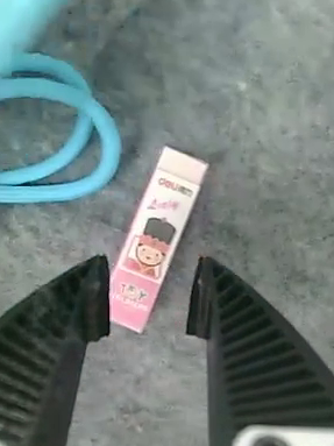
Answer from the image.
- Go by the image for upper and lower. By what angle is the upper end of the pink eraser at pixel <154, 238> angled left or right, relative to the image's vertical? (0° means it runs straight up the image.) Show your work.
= Ends: upper <188, 155>; lower <119, 324>
Result: 22 deg right
